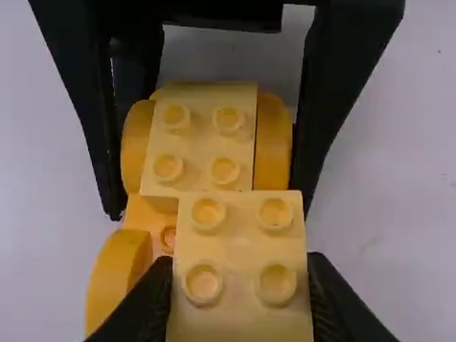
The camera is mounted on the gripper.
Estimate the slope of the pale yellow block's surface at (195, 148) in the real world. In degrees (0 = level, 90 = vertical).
2°
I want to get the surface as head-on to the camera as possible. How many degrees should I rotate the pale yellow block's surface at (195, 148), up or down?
Turn it down by 22°
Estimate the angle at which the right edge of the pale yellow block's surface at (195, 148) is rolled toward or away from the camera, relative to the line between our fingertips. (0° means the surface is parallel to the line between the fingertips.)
0°
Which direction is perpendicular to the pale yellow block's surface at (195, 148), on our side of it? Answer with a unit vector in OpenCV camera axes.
x=-0.05, y=-0.32, z=-0.95
